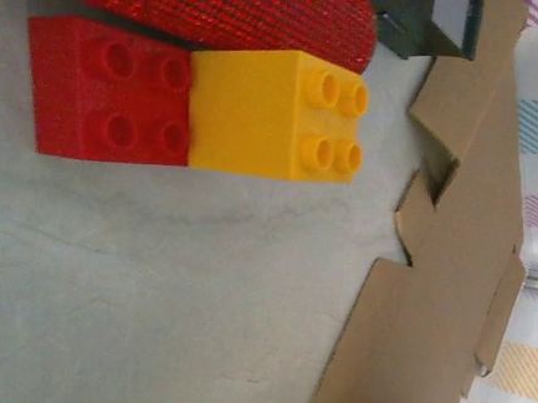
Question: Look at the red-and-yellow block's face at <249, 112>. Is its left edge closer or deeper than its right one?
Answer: deeper

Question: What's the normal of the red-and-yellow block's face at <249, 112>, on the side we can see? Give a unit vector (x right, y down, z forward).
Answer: [-0.63, 0.05, -0.77]

